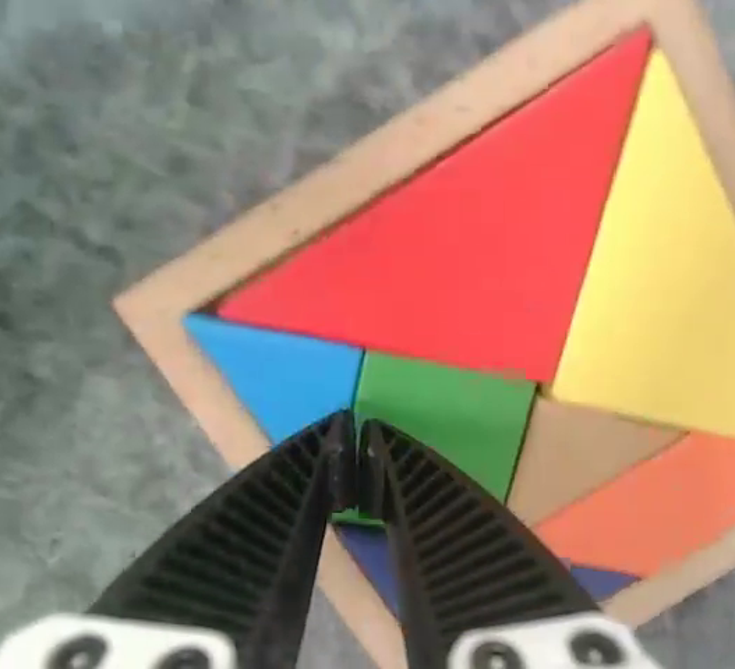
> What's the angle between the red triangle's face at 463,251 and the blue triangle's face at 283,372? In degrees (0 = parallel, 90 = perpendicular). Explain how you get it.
Normal (right, down, forward): [0.05, 0.19, -0.98]
Other normal: [0.05, 0.21, -0.98]
Result: 1 degree
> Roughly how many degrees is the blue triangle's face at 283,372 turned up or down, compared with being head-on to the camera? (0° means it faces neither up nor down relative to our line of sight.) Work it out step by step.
Normal (right, down, forward): [0.05, 0.21, -0.98]
Result: down by 16 degrees
